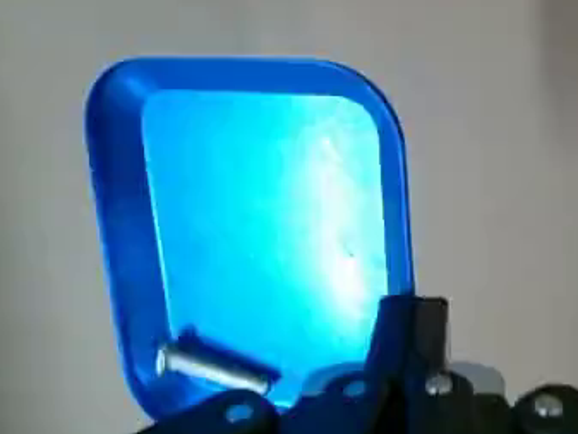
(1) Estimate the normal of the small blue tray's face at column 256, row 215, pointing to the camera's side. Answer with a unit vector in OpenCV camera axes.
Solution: x=-0.43, y=0.36, z=-0.83
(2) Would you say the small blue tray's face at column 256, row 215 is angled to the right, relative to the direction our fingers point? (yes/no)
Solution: No
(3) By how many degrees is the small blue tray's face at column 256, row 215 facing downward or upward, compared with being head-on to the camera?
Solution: Down by 24°
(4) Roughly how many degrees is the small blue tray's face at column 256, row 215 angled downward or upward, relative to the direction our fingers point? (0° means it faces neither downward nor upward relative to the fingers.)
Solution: Down by 5°
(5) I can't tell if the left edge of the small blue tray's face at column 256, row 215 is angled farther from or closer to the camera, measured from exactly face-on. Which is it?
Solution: Farther
